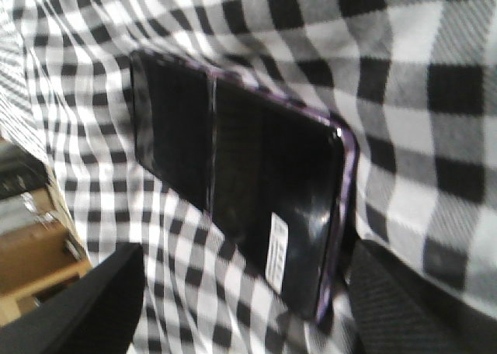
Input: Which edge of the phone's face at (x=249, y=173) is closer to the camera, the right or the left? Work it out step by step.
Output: Normal (right, down, forward): (-0.79, 0.25, -0.56)
Result: Right.
